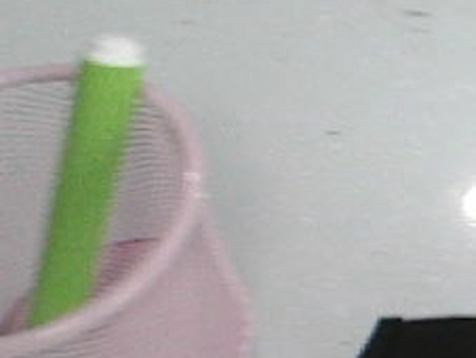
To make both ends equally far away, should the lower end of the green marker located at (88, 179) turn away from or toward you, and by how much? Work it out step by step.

Ends: lower (56, 327); upper (119, 36)
Axis, upper to lower (right, down, forward): [-0.20, 0.79, 0.58]
Result: Turn it 38 deg toward me

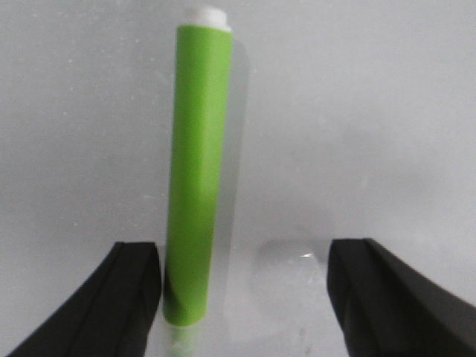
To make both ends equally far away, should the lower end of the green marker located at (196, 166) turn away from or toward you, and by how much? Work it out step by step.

Ends: lower (184, 326); upper (208, 7)
Axis, upper to lower (right, down, forward): [-0.10, 0.96, 0.27]
Result: Turn it 18 deg toward me

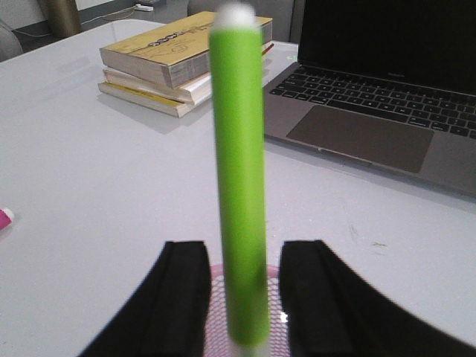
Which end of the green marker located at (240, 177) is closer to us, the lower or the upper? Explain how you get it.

Ends: upper (232, 2); lower (248, 356)
Axis, lower to upper (right, down, forward): [-0.05, -0.95, -0.31]
Result: The upper end

